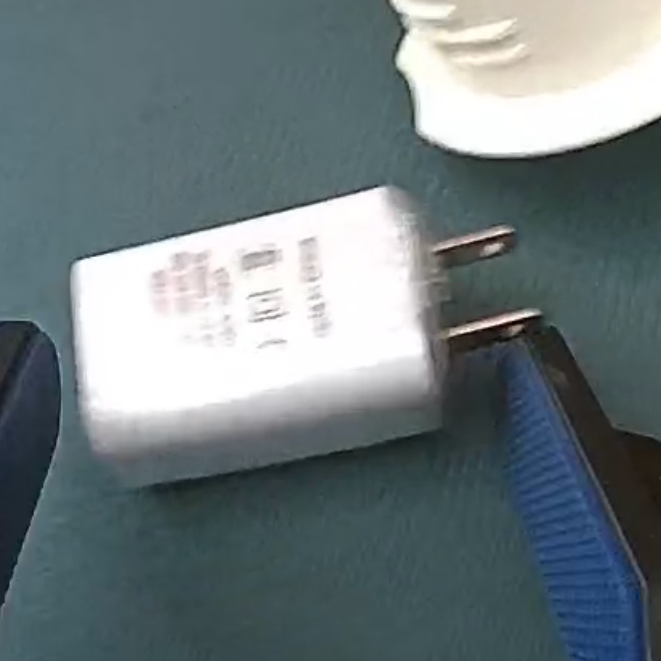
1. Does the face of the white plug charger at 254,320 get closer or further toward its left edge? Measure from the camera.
further
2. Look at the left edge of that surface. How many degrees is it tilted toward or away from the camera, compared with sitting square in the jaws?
away by 14°
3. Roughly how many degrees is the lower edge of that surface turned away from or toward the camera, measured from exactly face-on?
toward by 24°
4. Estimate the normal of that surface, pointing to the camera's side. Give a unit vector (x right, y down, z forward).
(-0.18, -0.38, -0.91)
